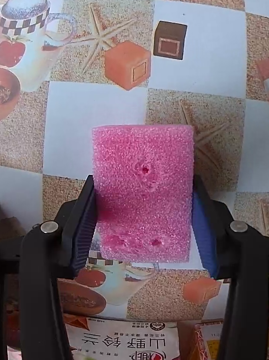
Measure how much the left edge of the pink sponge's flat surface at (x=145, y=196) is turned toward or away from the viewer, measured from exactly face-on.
Away by 1°
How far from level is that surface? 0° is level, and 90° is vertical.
0°
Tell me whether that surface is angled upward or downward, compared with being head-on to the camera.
Down
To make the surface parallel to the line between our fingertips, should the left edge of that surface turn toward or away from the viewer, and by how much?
Turn it toward the viewer by 2°
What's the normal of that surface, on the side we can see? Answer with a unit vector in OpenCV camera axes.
[-0.06, 0.26, -0.96]
